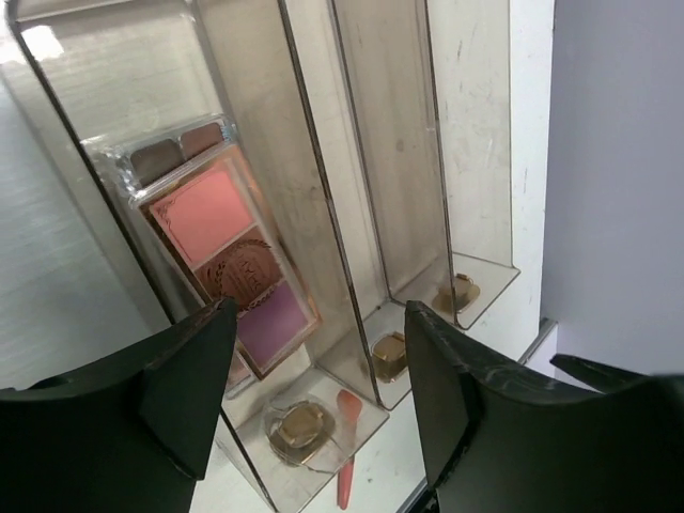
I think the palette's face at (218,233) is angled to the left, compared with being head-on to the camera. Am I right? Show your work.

Normal (right, down, forward): (0.70, 0.21, -0.68)
Result: No

